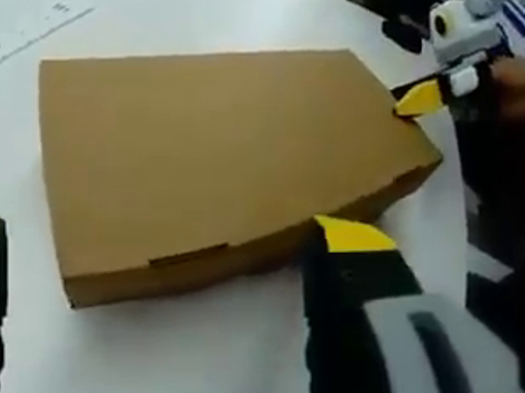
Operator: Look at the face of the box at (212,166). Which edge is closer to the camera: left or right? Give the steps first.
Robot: Normal (right, down, forward): x=0.36, y=-0.52, z=-0.77
Result: left
